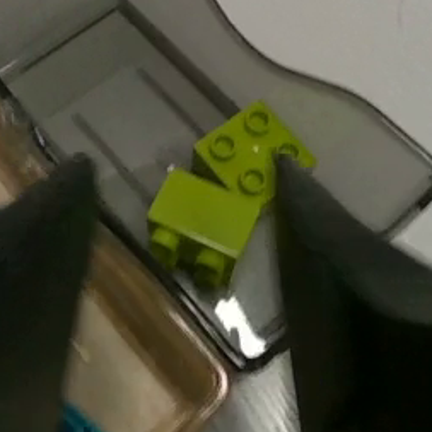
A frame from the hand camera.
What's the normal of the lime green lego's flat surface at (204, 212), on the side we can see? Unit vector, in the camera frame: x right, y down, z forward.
x=0.12, y=-0.42, z=-0.90

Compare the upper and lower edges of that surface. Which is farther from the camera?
upper

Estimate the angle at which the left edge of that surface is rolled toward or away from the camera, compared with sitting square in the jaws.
toward by 6°

